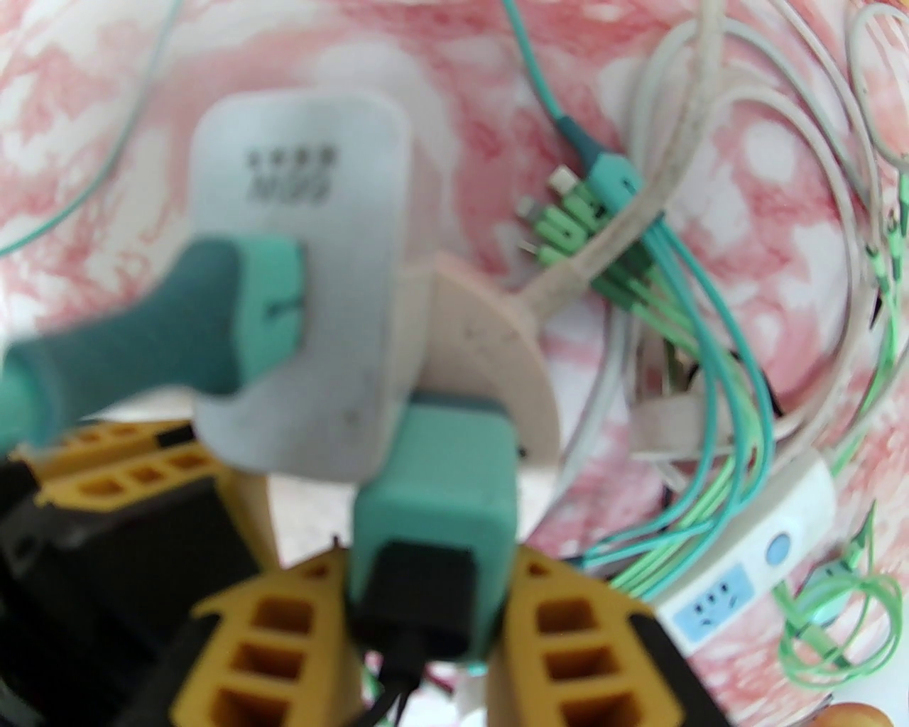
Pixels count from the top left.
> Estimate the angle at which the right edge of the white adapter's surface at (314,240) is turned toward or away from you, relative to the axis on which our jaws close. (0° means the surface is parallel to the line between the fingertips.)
Toward me by 4 degrees.
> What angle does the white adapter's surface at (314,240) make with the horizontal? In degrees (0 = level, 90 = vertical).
3 degrees.
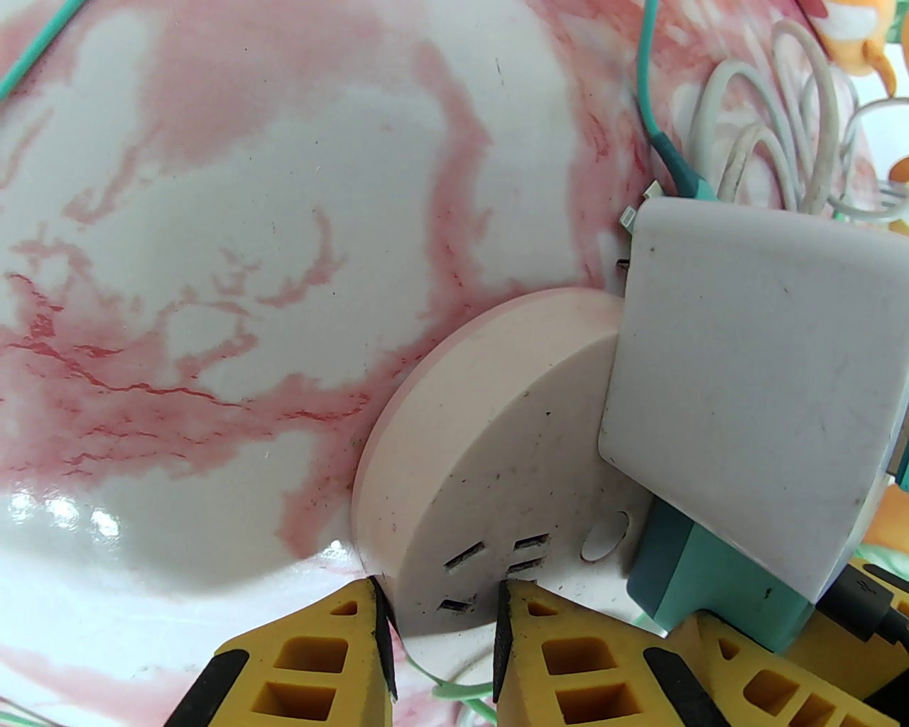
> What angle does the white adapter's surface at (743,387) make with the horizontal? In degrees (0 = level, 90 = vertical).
89 degrees.
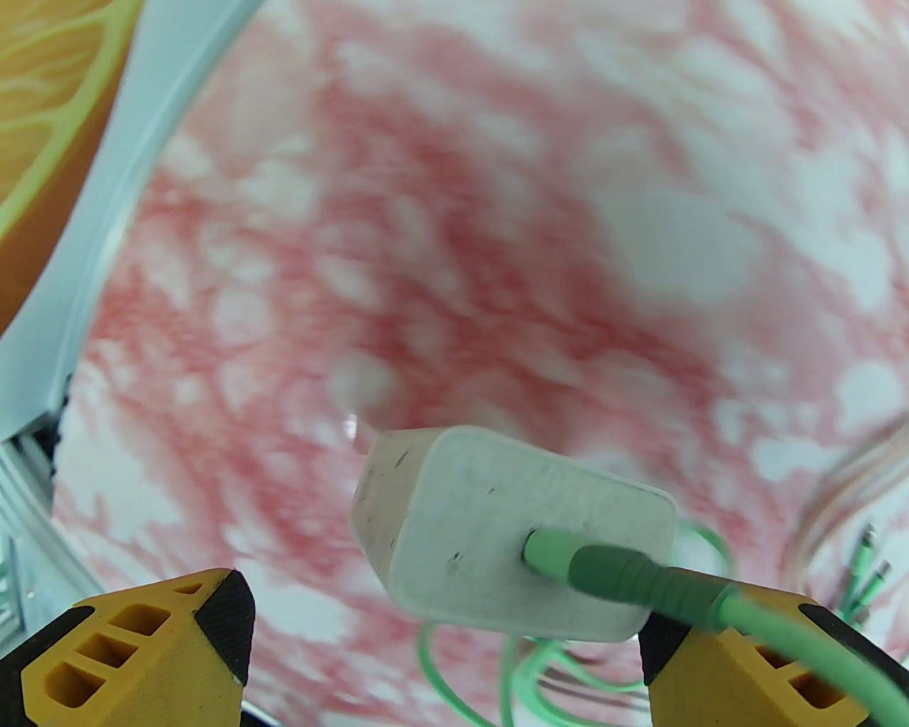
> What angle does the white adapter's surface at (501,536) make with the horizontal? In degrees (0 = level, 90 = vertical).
28 degrees.
